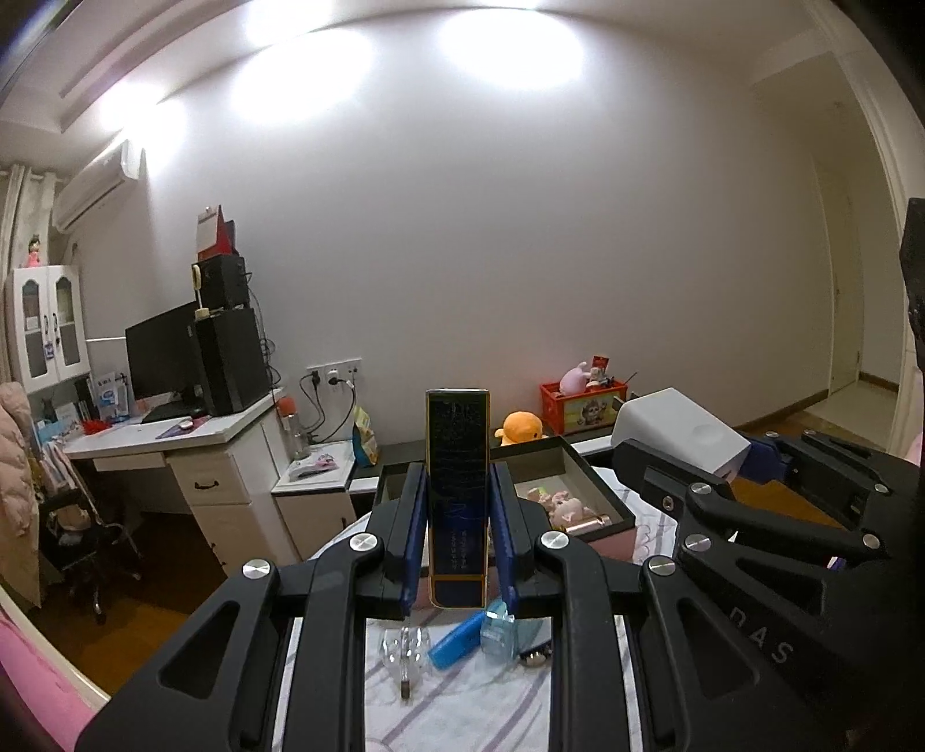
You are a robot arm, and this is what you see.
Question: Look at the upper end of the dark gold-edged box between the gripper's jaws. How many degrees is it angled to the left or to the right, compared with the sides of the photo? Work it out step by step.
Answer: Ends: upper <458, 388>; lower <459, 608>
Result: 0 degrees

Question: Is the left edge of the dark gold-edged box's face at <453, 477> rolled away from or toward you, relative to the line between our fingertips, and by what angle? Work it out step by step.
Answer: Normal (right, down, forward): [0.01, 0.04, -1.00]
Line between the fingertips: [1.00, 0.01, 0.04]
Result: away from me by 2 degrees

